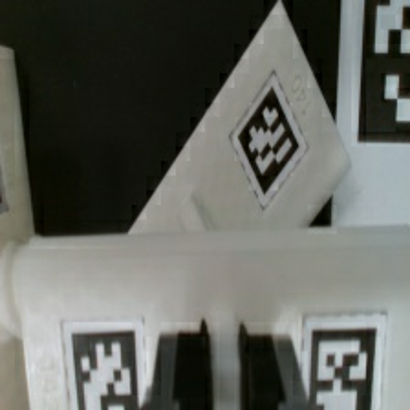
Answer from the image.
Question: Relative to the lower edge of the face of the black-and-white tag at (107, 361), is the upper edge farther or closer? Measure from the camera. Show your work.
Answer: Normal (right, down, forward): [-0.05, 0.19, -0.98]
Result: Closer.

